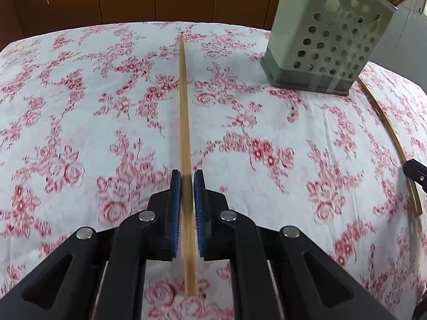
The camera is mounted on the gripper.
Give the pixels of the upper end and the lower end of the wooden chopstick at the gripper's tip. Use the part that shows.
(181, 34) and (191, 295)
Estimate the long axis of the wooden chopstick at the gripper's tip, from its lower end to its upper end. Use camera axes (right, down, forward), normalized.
[-0.10, -0.88, 0.46]
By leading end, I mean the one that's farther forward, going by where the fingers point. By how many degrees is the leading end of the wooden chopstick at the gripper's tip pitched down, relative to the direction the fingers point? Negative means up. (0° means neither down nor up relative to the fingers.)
-37
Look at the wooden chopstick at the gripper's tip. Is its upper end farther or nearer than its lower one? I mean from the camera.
Farther.
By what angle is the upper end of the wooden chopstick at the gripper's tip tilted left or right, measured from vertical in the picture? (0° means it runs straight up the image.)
Left by 2°.
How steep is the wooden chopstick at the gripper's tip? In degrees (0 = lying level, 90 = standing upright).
0°.
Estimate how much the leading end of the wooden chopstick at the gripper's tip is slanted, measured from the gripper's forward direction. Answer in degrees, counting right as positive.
-2
